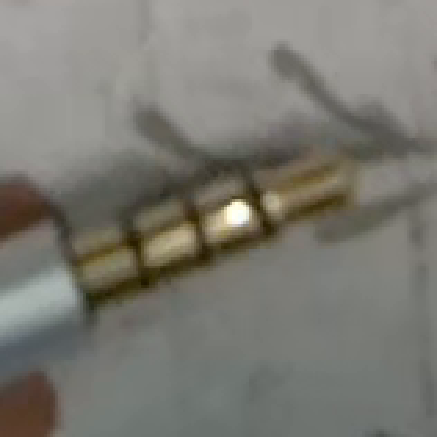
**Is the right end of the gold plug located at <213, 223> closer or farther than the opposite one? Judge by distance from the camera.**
closer

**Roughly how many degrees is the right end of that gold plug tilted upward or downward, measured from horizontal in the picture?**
22° up

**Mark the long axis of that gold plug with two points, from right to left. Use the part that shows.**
<351, 167> and <75, 279>

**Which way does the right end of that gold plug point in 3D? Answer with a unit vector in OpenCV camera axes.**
(0.92, -0.35, -0.18)

